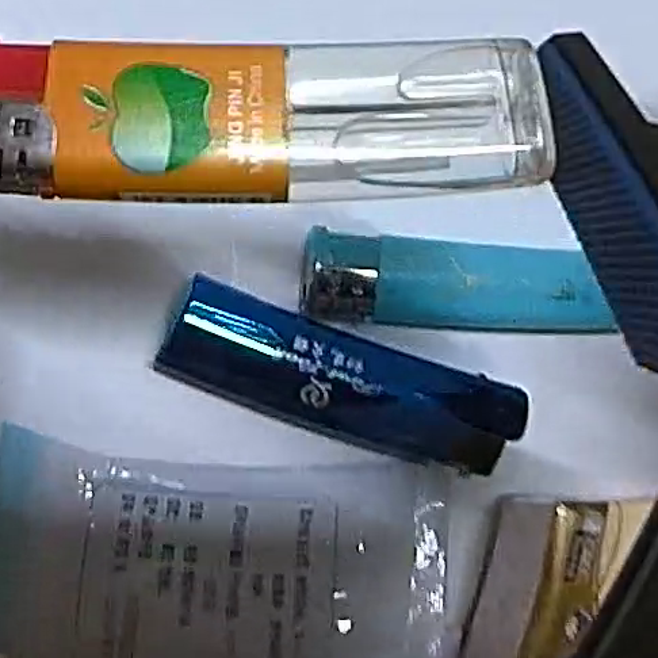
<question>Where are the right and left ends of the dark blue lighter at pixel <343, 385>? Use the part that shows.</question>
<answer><520, 441> and <171, 312></answer>
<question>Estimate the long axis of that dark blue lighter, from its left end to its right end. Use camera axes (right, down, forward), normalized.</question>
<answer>x=0.90, y=0.39, z=0.19</answer>
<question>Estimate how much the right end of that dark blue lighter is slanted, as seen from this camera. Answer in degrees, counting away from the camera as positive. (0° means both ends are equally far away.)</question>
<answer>14</answer>
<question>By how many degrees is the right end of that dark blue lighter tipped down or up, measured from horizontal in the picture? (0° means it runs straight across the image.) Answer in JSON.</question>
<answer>{"direction": "down", "degrees": 20}</answer>
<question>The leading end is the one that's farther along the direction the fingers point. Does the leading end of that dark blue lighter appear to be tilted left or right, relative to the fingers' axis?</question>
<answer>left</answer>
